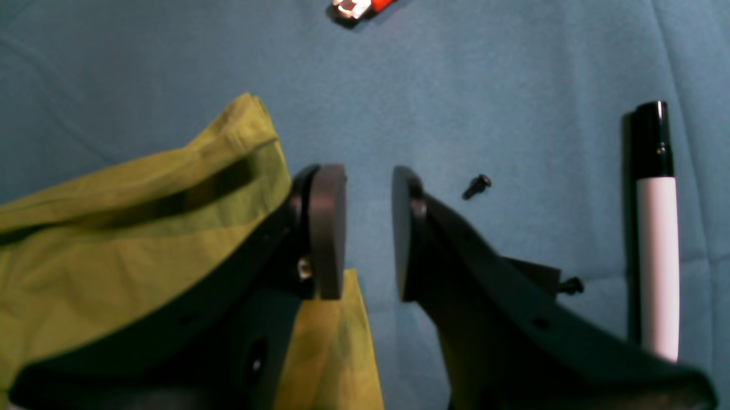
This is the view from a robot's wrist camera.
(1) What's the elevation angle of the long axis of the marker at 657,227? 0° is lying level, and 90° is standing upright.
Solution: 1 degree
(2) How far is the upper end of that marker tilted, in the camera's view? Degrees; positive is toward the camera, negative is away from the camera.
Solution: -1
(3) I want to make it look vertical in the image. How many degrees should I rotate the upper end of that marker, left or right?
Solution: turn it right by 2 degrees
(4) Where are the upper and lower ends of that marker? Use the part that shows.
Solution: 650,102 and 661,358
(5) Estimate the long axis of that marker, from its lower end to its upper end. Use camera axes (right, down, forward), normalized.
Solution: x=0.02, y=-1.00, z=0.08
